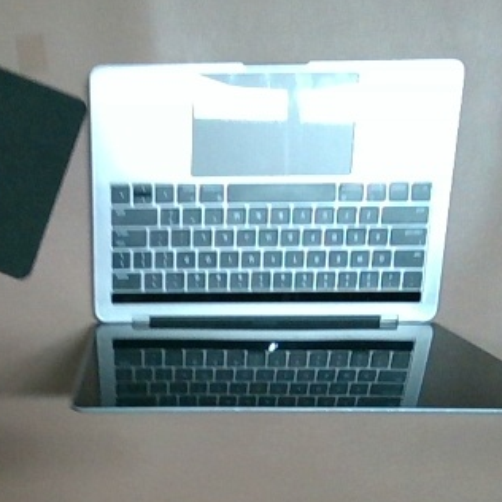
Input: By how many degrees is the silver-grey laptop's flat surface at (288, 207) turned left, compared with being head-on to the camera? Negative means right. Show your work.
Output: Normal (right, down, forward): [0.18, 0.05, -0.98]
Result: -13
